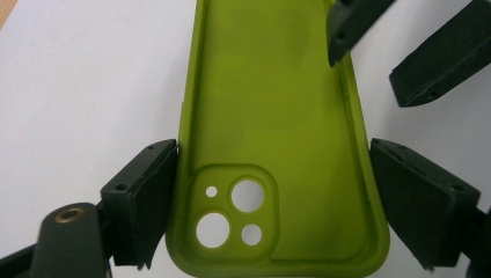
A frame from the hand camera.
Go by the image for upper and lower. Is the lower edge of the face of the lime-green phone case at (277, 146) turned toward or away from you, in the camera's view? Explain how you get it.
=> Normal (right, down, forward): x=-0.02, y=-0.40, z=-0.92
Result: Toward.
